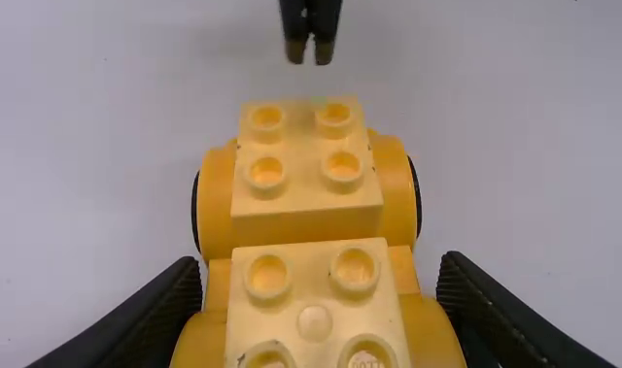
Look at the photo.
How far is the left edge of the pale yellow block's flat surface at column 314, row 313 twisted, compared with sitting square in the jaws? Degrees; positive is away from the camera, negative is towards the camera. -1
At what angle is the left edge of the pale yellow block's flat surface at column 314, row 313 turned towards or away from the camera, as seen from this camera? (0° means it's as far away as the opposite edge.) 1° towards
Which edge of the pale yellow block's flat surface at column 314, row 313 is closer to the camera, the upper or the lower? lower
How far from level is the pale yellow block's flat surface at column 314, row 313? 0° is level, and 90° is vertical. 2°
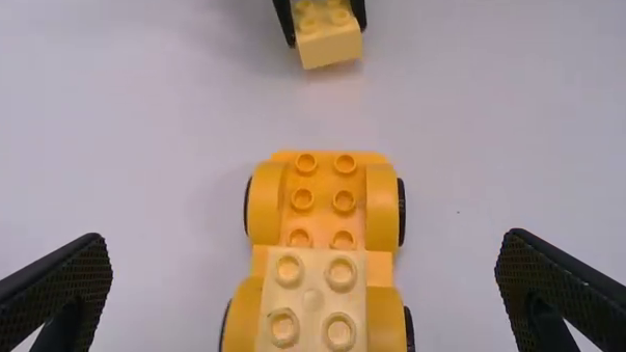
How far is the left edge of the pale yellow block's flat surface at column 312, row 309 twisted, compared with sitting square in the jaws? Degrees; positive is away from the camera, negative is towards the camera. 5
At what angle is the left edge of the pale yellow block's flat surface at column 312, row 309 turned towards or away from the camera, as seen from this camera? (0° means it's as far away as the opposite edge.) 4° away
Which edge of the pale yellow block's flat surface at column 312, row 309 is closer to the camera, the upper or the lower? lower
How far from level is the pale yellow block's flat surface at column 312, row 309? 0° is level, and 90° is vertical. 1°
